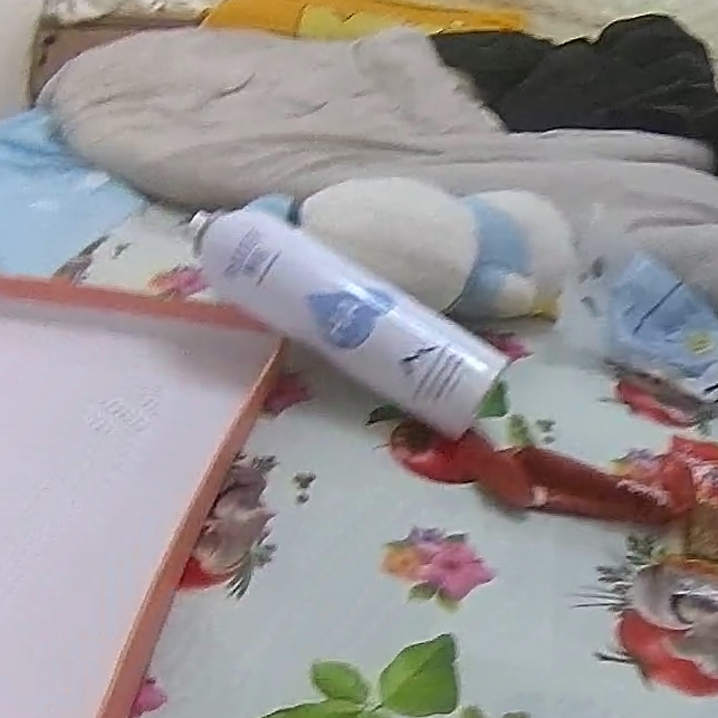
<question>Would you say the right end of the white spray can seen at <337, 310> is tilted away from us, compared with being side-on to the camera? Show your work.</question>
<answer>Ends: right <483, 404>; left <194, 220>
Axis, left to right (right, down, forward): x=0.82, y=0.53, z=-0.20
Result: No.</answer>
